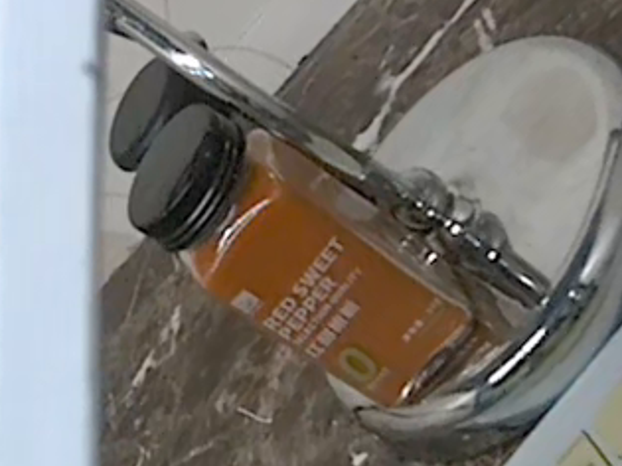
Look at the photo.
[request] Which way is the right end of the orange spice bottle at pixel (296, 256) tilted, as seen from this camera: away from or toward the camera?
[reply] away
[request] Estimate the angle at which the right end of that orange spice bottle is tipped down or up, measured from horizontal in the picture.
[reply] 39° down
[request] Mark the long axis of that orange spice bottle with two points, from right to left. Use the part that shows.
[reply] (450, 382) and (151, 137)
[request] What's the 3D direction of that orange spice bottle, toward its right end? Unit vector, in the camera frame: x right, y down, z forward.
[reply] [0.71, 0.56, 0.43]
